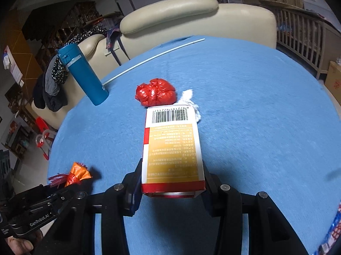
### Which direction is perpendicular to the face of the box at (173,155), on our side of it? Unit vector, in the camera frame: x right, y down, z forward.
x=-0.14, y=-0.56, z=-0.82

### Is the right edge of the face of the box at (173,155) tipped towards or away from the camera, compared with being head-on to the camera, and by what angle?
7° towards.

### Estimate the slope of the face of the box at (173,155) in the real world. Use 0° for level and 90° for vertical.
11°.

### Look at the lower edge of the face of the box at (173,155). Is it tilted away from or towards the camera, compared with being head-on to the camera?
Towards.

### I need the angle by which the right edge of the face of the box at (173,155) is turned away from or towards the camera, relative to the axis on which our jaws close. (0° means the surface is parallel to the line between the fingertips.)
8° towards.

